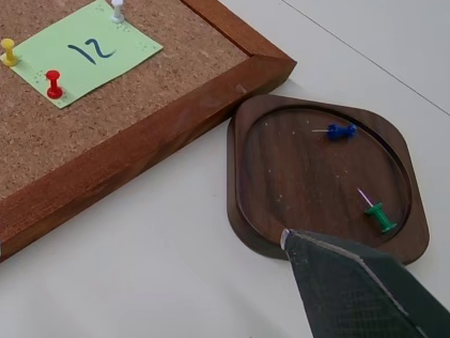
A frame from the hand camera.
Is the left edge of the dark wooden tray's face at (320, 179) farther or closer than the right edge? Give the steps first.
Normal (right, down, forward): (0.31, -0.53, -0.79)
Result: closer

